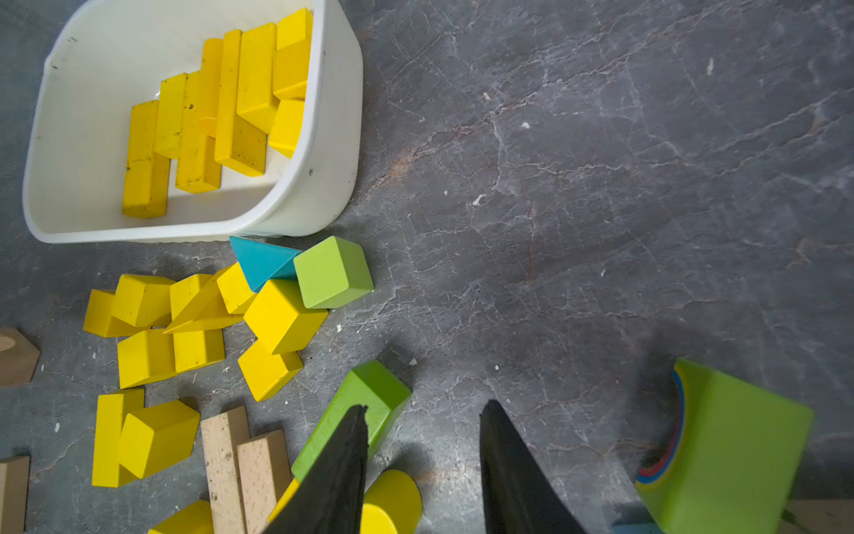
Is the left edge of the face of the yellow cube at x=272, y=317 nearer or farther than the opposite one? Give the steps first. Normal (right, down, forward): [-0.29, -0.09, -0.95]
Result: farther
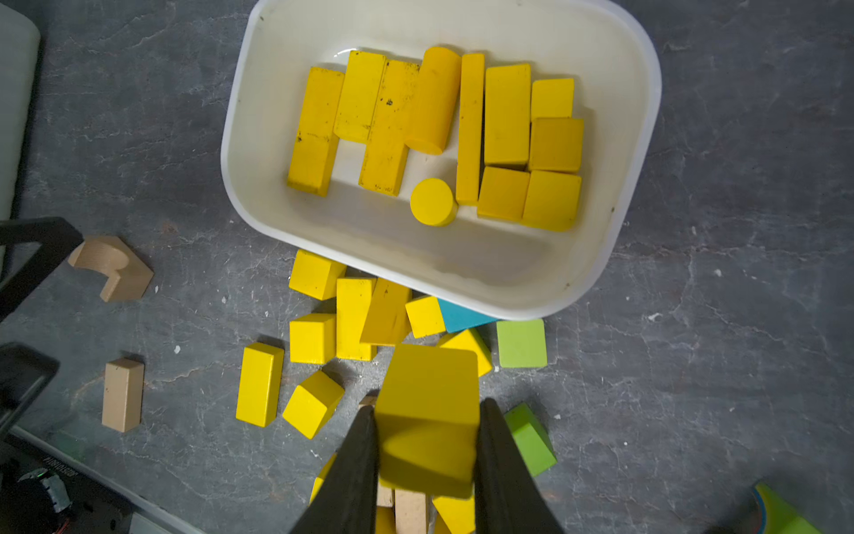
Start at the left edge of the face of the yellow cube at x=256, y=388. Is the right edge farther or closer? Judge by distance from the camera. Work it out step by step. Normal (right, down, forward): [-0.16, 0.04, -0.99]
Result: closer
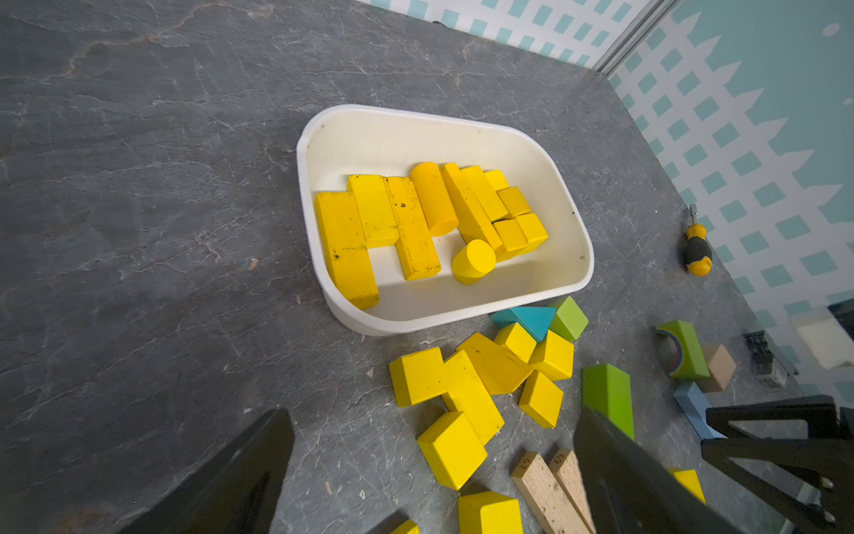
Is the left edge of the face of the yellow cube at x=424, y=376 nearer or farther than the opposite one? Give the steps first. Normal (right, down, forward): [0.39, -0.41, -0.83]
Result: nearer
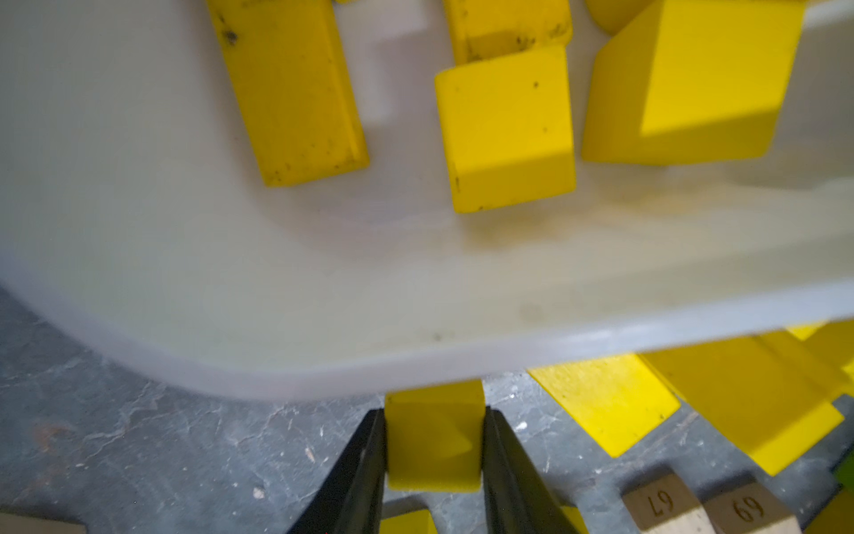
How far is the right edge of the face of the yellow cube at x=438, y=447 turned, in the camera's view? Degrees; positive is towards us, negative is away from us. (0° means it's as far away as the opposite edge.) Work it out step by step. Normal (right, down, forward): [-0.05, 0.14, -0.99]
Result: 1
